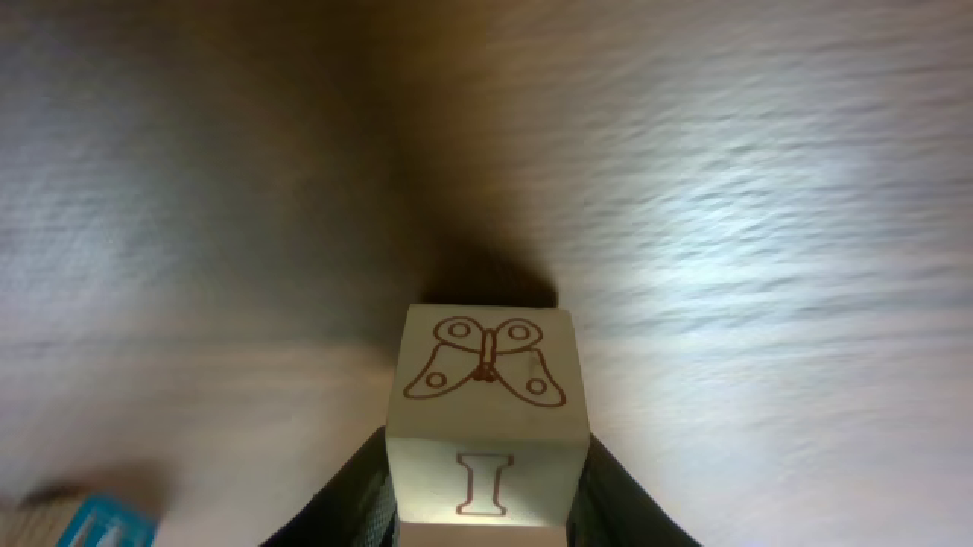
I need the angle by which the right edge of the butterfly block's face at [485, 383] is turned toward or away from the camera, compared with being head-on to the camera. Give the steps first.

Normal (right, down, forward): (0.03, -0.77, -0.63)
Result: 2 deg away

